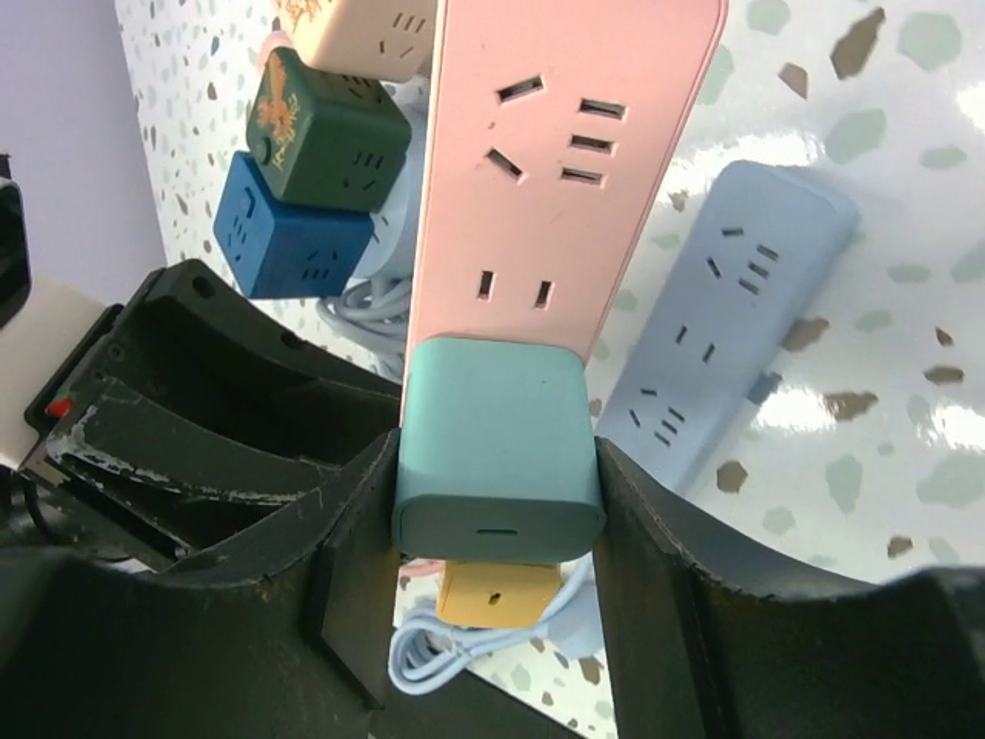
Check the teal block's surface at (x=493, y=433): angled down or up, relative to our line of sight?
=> Up.
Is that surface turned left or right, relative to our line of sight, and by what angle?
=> 7° right.
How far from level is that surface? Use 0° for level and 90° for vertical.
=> 72°.
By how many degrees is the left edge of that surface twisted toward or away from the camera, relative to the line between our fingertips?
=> 7° toward.
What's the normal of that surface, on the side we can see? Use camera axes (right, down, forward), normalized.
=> [0.10, -0.67, -0.74]
